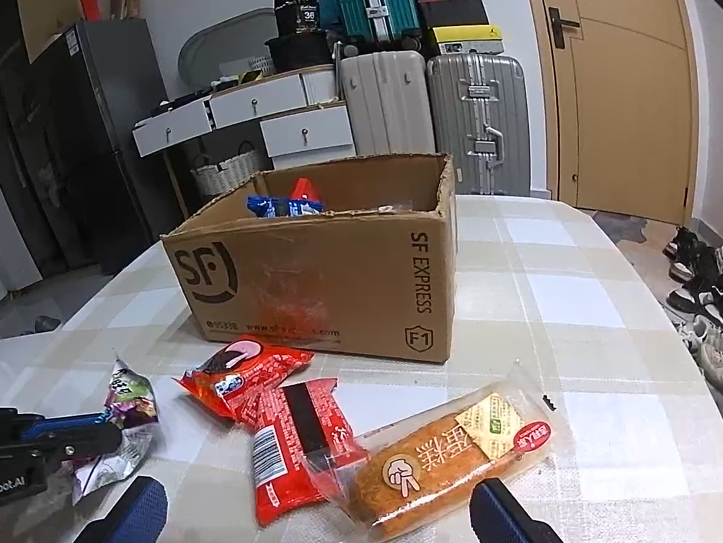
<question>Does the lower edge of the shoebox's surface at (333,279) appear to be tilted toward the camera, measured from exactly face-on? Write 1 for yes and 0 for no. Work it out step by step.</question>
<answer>Normal (right, down, forward): x=-0.29, y=0.48, z=-0.83
Result: 0</answer>
